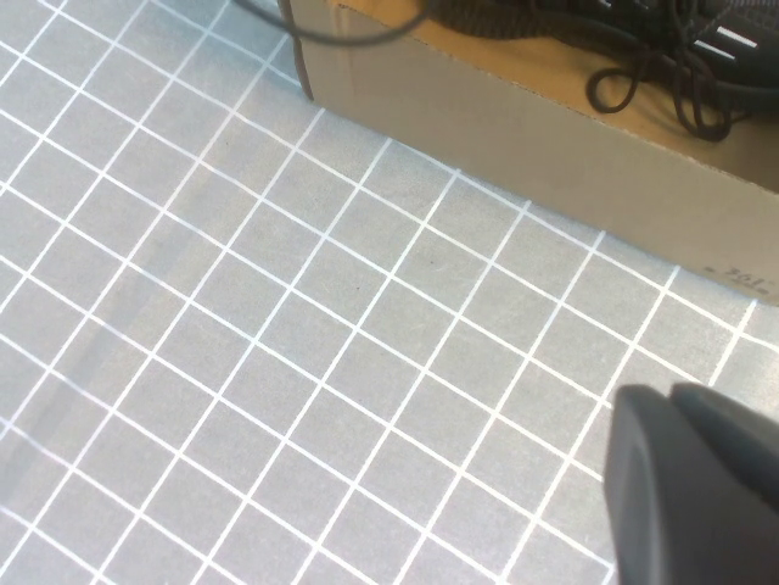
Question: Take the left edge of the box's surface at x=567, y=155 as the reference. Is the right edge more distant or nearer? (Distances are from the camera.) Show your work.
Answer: Normal (right, down, forward): (-0.46, 0.88, -0.14)
Result: Nearer

